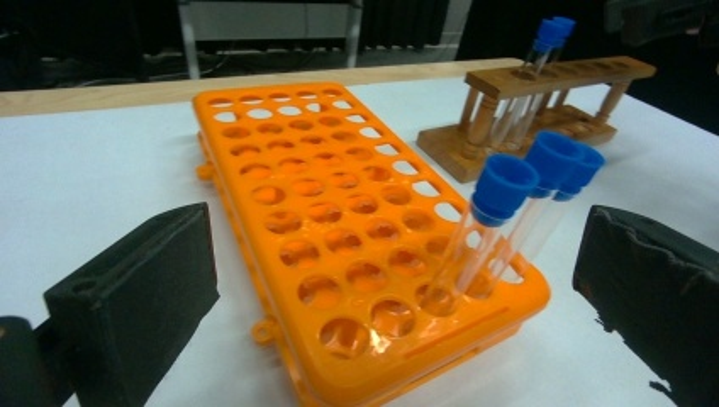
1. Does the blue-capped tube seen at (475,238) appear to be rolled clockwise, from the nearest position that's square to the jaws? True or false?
true
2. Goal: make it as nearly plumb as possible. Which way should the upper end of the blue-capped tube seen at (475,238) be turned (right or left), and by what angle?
turn it left by 2 degrees
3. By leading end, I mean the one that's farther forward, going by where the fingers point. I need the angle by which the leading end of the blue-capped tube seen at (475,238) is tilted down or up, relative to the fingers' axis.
down by 62 degrees
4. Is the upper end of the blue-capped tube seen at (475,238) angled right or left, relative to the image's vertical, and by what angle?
right by 29 degrees
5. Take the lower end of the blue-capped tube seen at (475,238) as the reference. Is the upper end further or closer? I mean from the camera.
closer
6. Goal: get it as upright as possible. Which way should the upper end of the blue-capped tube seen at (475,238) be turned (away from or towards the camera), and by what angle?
turn it away from the camera by 4 degrees
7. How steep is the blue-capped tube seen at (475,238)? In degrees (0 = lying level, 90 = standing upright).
85 degrees
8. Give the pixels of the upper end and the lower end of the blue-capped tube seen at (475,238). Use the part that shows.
(519,159) and (431,314)
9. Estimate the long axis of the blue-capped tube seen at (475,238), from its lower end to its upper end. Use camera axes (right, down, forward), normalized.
x=0.13, y=-0.70, z=-0.70
